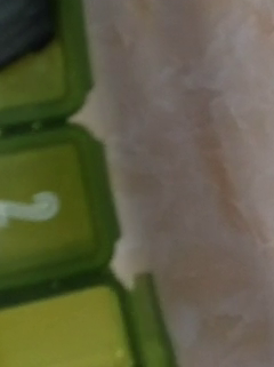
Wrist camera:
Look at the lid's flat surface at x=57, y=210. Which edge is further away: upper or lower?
Lower.

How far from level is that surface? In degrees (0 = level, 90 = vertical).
21°.

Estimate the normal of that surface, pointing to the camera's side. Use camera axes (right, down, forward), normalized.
[0.14, 0.11, -0.98]

